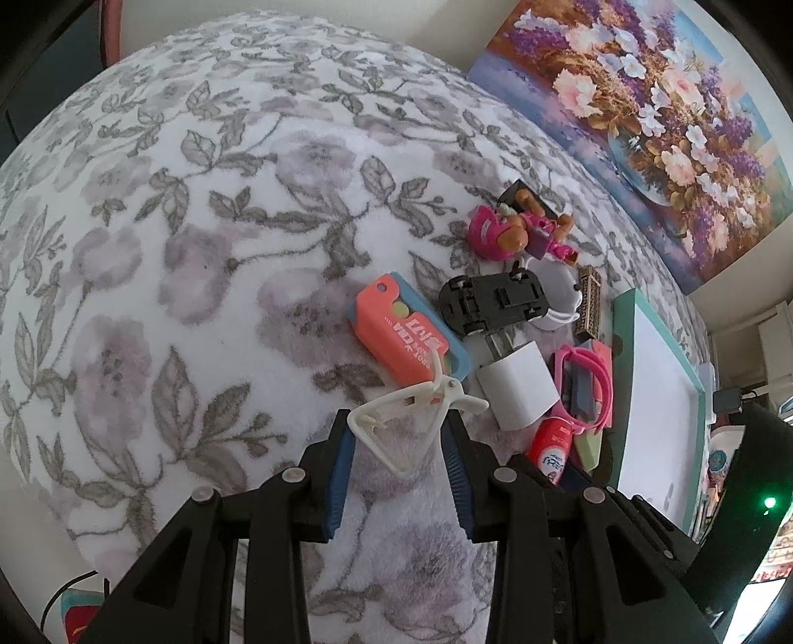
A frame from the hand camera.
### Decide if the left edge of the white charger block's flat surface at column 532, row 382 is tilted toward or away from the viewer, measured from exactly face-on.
Toward.

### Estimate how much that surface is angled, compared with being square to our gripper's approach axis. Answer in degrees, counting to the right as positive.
22

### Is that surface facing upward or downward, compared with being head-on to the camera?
Up.

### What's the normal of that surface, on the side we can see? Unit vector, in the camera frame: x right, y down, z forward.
x=0.35, y=-0.33, z=-0.88

